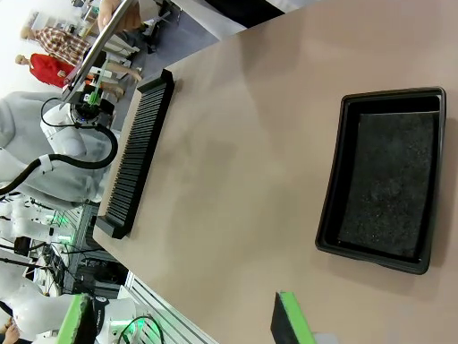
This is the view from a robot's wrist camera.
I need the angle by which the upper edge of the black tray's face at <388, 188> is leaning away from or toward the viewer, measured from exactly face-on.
19° away
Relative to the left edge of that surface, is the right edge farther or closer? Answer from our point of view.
Closer
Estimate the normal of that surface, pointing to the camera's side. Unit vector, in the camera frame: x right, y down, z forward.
[-0.75, -0.31, -0.58]
